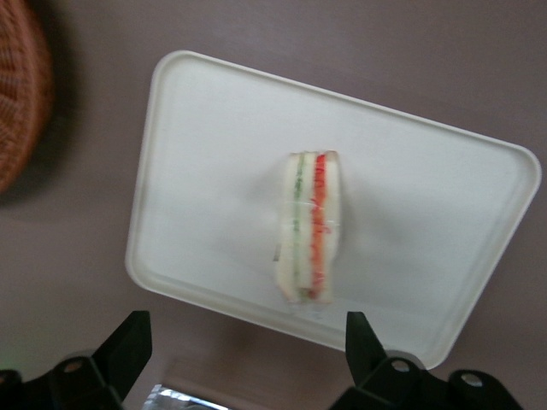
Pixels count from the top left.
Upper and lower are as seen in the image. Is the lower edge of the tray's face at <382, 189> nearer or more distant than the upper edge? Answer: more distant
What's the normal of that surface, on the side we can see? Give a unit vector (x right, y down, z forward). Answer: (-0.14, 0.27, -0.95)
